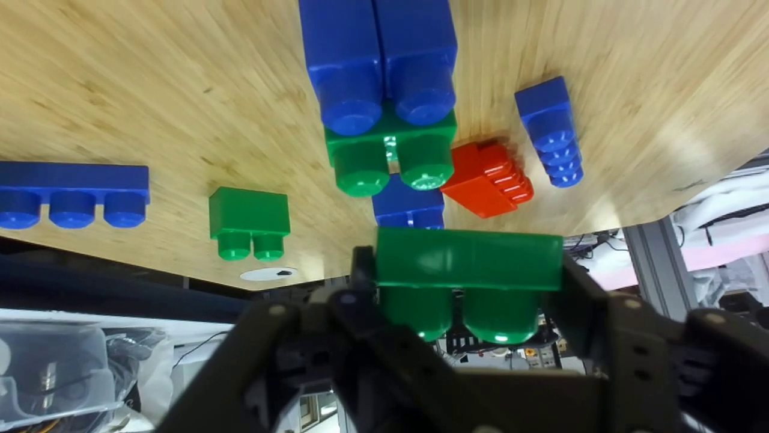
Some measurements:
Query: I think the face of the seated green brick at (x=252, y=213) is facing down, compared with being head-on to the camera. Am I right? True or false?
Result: False.
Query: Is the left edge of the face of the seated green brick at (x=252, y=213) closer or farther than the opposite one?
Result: Closer.
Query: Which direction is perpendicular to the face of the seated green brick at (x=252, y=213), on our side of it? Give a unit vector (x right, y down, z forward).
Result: [0.60, -0.28, -0.75]
